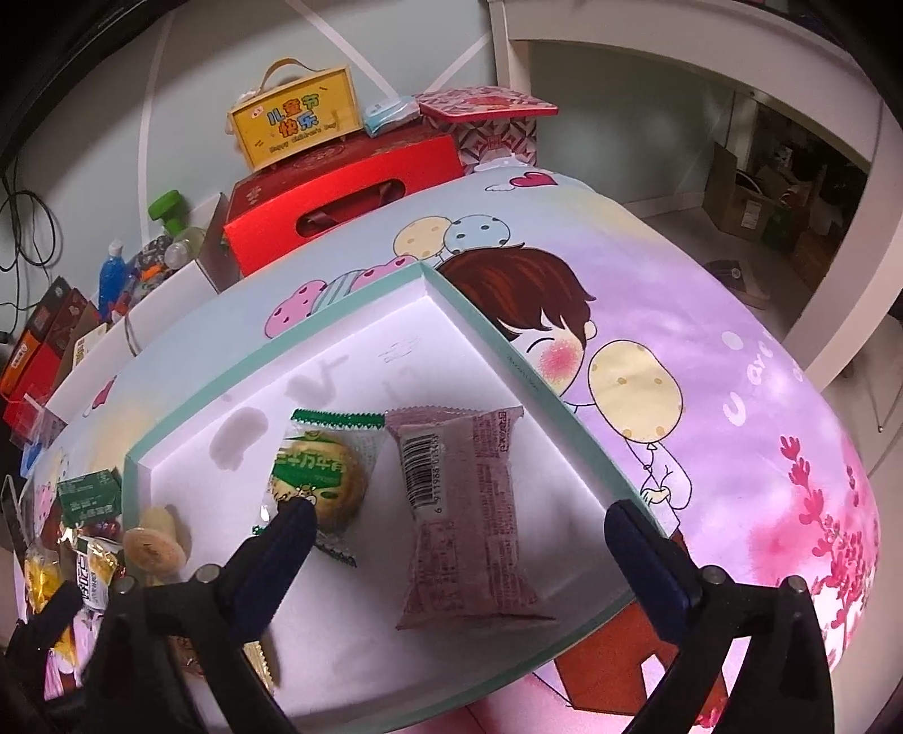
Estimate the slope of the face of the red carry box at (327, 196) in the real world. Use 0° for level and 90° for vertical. 67°
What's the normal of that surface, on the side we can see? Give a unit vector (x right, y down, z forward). [0.37, 0.38, -0.85]
